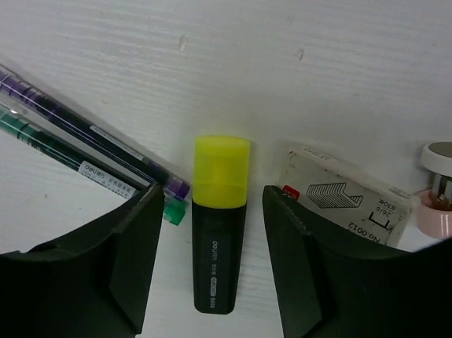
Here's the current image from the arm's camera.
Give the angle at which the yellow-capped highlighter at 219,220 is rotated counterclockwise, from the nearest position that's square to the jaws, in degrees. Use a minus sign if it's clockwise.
-3
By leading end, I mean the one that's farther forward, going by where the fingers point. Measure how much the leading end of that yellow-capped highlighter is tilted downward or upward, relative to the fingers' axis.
up by 61 deg
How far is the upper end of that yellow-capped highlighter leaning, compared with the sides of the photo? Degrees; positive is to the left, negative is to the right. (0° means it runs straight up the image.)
-3
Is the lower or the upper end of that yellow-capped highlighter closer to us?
upper
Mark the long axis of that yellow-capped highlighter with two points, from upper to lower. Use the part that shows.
224,136 and 214,313
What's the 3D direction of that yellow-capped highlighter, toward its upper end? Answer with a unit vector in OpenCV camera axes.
x=0.06, y=-0.91, z=-0.41
